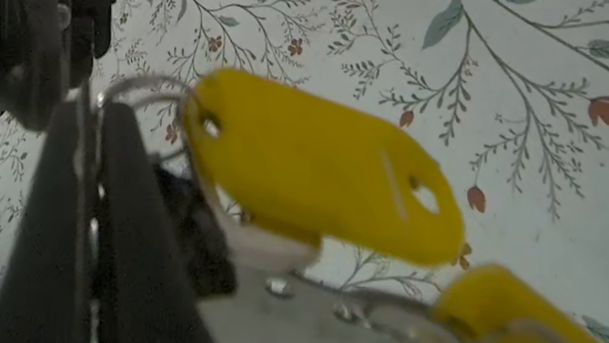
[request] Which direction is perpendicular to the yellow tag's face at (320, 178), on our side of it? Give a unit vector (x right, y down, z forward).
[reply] x=0.54, y=-0.46, z=-0.71
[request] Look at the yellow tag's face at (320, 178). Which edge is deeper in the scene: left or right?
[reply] the right edge
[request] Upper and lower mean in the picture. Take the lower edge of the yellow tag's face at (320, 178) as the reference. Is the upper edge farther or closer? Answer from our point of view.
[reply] farther
